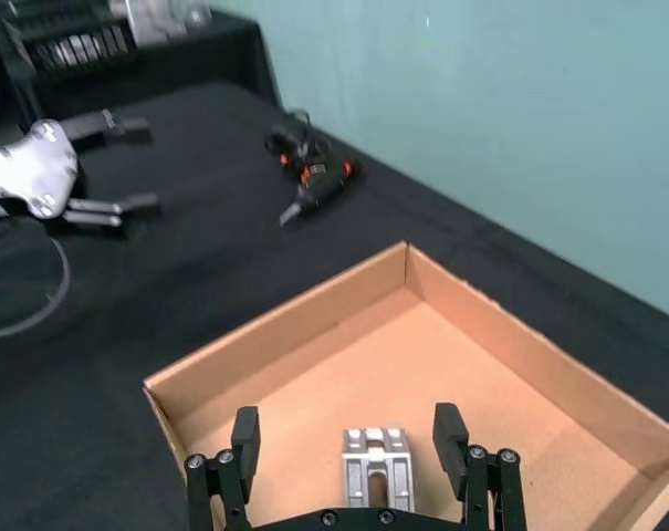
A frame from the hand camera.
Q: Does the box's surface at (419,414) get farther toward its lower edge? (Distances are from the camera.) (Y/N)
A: N
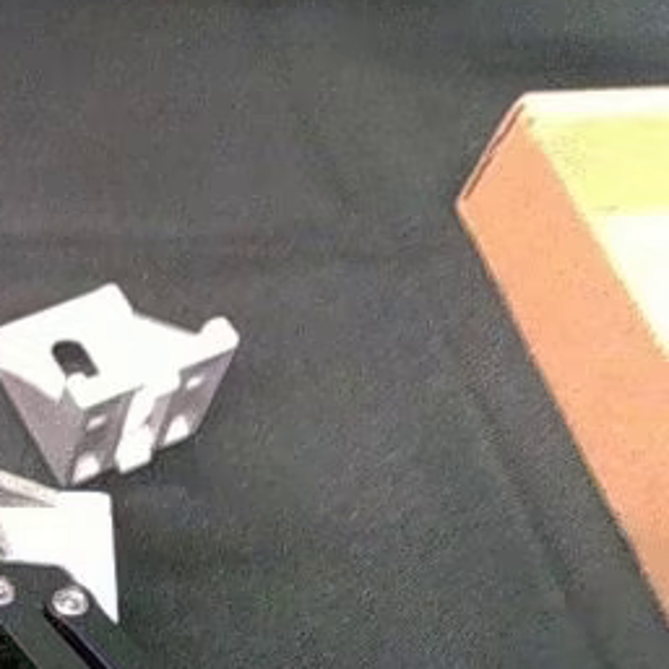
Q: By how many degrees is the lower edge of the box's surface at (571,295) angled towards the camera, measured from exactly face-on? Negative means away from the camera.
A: -6
